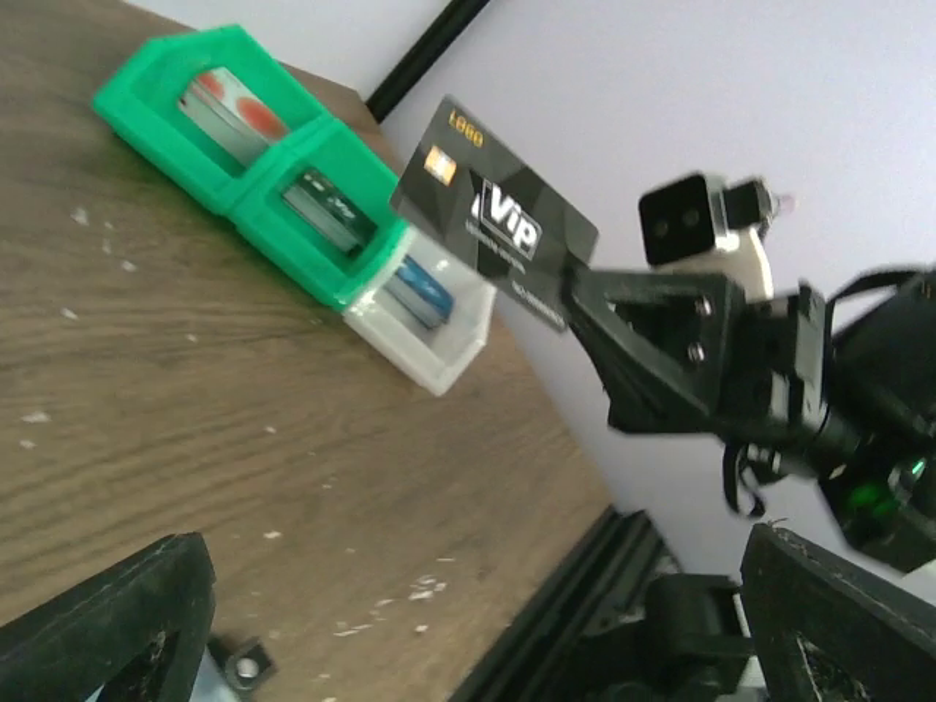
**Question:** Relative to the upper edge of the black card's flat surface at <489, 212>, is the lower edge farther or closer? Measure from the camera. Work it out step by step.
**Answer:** Normal (right, down, forward): x=0.56, y=-0.09, z=-0.82
Result: Closer

